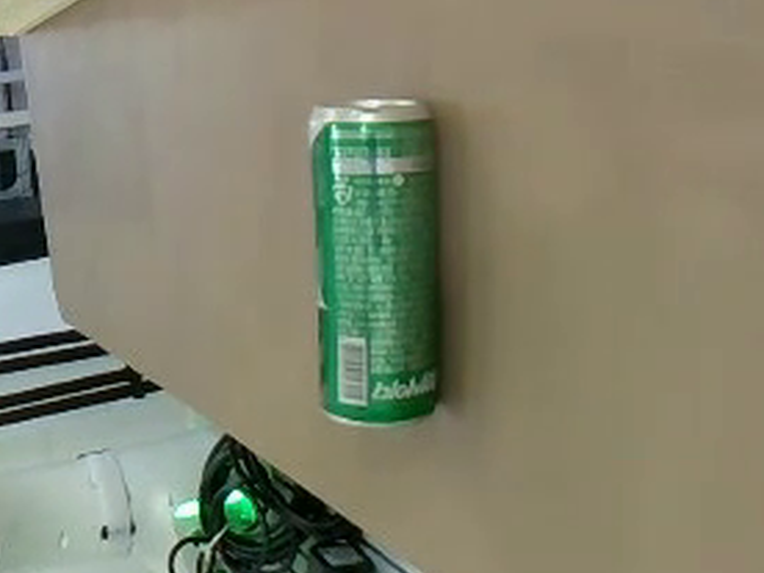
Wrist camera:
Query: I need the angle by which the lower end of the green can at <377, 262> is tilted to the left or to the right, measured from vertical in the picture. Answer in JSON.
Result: {"direction": "right", "degrees": 2}
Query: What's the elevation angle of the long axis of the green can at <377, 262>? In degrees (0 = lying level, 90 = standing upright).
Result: 0 deg
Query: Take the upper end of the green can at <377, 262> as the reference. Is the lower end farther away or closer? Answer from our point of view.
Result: farther away
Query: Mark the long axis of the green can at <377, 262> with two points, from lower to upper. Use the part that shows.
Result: <379, 425> and <368, 100>
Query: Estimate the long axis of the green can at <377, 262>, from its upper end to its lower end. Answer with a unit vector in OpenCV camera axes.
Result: (0.02, 0.98, 0.21)
